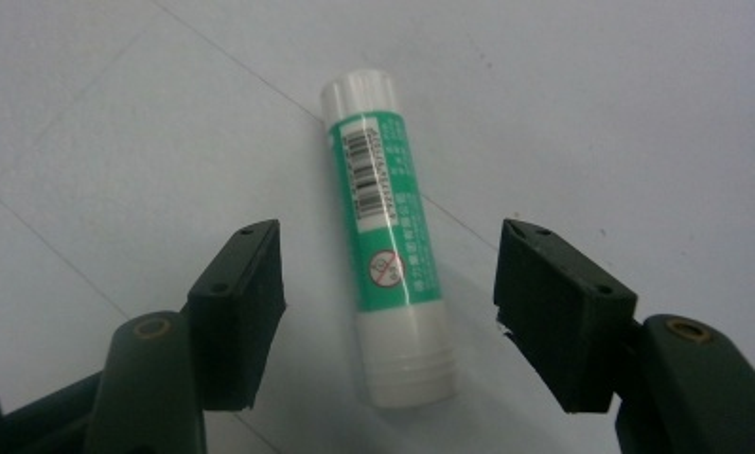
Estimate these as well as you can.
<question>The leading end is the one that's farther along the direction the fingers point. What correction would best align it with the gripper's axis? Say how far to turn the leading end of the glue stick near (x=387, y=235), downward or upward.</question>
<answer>turn it down by 64 degrees</answer>
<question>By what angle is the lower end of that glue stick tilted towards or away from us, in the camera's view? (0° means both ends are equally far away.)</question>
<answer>towards by 7 degrees</answer>
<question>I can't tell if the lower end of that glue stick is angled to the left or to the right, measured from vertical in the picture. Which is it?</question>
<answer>right</answer>
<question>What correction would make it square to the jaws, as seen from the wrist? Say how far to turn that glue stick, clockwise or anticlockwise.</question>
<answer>turn it clockwise by 12 degrees</answer>
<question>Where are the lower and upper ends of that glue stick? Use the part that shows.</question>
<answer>(x=420, y=404) and (x=354, y=71)</answer>
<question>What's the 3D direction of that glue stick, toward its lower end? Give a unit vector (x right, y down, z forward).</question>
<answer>x=0.19, y=0.97, z=-0.13</answer>
